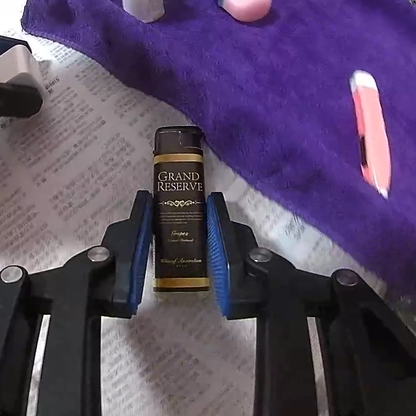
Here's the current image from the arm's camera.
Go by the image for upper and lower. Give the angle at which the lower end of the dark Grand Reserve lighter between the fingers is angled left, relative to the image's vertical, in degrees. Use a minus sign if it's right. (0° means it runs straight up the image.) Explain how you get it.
Ends: lower <183, 291>; upper <177, 126>
Result: -2
